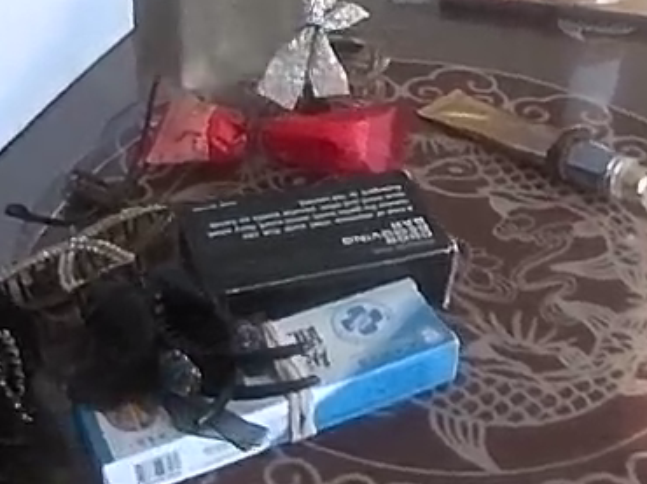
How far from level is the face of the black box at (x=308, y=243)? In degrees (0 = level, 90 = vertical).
2 degrees
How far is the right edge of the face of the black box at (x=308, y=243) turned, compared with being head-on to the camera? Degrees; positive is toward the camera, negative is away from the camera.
-1
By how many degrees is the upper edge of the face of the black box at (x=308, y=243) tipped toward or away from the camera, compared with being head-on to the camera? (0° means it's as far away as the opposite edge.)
51 degrees away from the camera
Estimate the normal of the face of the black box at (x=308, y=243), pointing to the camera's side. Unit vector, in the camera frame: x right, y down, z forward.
(0.02, -0.78, -0.63)
